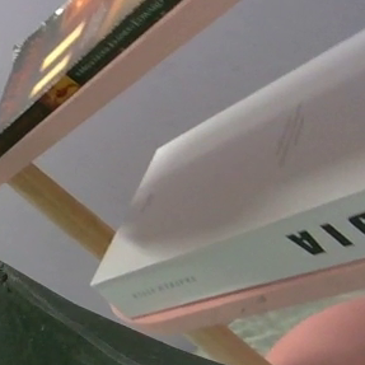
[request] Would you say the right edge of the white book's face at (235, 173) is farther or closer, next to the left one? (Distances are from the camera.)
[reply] closer
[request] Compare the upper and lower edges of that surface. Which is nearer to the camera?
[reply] the lower edge
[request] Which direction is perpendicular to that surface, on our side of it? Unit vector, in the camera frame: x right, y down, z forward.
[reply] [-0.66, -0.67, -0.35]
